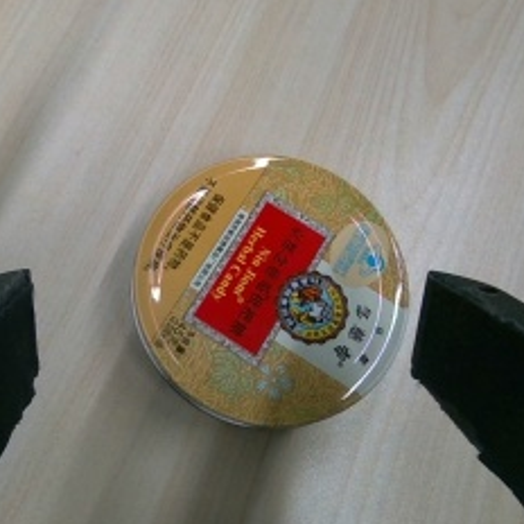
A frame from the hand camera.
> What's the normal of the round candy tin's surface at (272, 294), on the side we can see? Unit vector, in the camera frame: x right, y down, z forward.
x=0.20, y=-0.27, z=-0.94
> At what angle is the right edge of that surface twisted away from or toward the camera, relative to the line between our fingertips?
3 degrees away from the camera.
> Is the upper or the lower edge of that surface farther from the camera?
The upper edge.
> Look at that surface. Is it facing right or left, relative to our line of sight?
Right.
